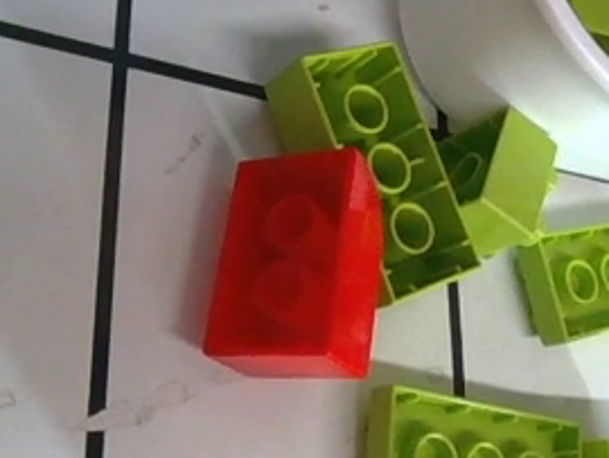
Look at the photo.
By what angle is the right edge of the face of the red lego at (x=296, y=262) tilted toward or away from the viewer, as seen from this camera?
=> toward the viewer by 31 degrees
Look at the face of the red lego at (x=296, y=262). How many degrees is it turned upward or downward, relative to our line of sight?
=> upward by 19 degrees
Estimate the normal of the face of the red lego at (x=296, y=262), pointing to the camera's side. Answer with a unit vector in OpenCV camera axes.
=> [-0.49, -0.31, -0.81]
